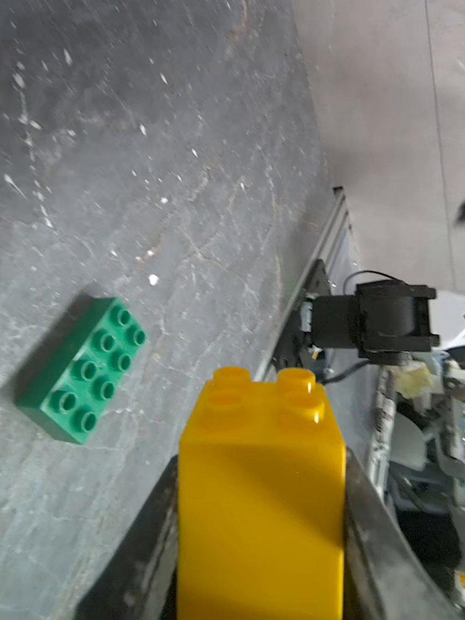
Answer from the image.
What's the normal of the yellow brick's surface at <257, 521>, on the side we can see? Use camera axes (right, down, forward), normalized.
x=-0.10, y=0.21, z=-0.97
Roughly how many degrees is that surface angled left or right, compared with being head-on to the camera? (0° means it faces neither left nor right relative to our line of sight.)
left by 3 degrees
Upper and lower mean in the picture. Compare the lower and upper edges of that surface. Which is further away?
lower
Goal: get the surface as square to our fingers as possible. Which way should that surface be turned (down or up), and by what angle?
turn it down by 22 degrees
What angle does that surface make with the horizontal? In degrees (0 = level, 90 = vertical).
65 degrees
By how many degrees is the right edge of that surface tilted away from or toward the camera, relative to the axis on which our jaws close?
toward by 2 degrees
